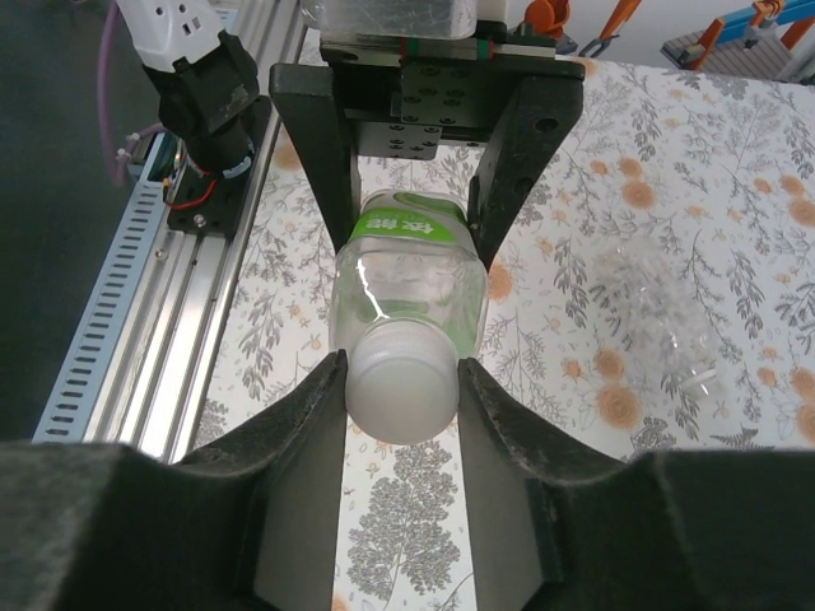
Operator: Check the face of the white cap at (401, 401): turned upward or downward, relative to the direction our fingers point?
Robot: Up.
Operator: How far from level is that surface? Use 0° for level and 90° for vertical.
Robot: 44 deg.
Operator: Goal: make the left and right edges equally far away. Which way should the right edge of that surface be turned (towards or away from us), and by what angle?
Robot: Turn it towards us by 1 deg.
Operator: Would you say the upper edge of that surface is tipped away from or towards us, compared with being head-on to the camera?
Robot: Towards.
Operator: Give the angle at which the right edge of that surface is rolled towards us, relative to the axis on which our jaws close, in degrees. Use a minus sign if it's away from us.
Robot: -2
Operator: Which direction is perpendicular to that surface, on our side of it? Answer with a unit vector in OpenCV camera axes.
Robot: (0.03, 0.32, -0.95)
